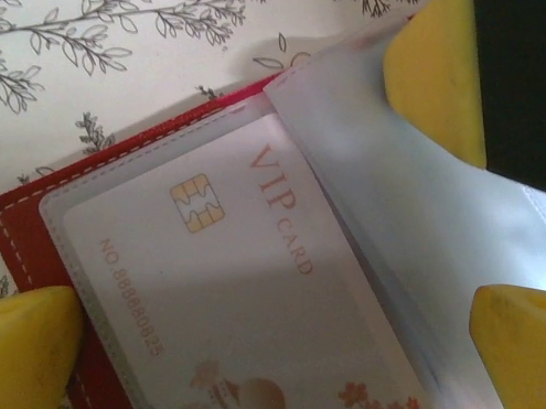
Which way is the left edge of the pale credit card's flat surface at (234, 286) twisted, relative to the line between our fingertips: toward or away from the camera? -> toward
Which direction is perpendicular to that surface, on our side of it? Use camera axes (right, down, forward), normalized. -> (0.13, 0.01, -0.99)
